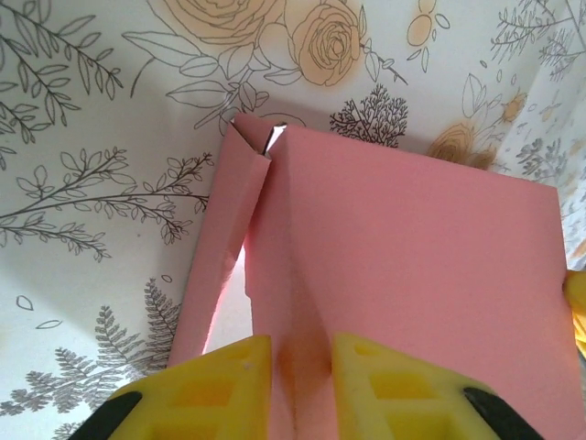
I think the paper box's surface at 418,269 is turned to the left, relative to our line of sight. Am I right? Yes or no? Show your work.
Normal (right, down, forward): [0.55, -0.12, -0.83]
Result: No.
